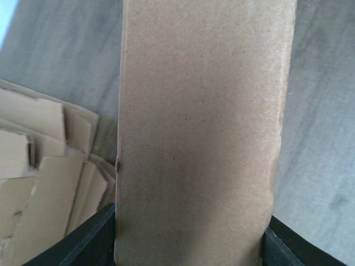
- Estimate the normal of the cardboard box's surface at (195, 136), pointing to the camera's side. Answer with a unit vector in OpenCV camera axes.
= (-0.16, 0.08, -0.98)
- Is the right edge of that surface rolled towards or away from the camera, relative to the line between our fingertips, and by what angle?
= towards by 9 deg
